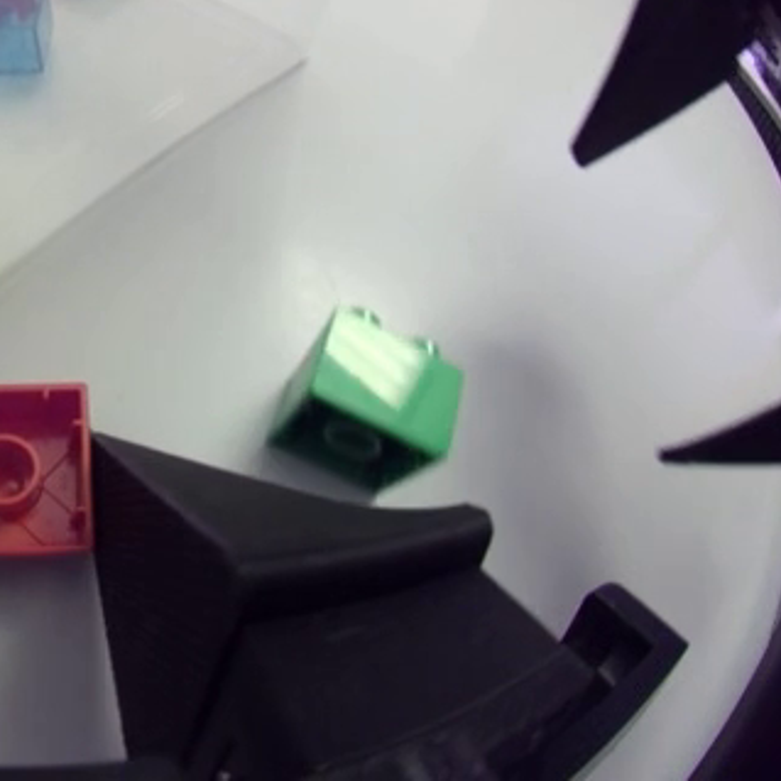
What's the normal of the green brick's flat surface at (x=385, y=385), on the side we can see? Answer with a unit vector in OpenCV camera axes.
(0.43, -0.38, -0.82)

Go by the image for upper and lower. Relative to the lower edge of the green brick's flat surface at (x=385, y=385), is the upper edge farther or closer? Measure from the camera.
Farther

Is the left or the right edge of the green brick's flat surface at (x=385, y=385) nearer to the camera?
Left

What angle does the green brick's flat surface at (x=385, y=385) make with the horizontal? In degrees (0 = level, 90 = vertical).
1 deg

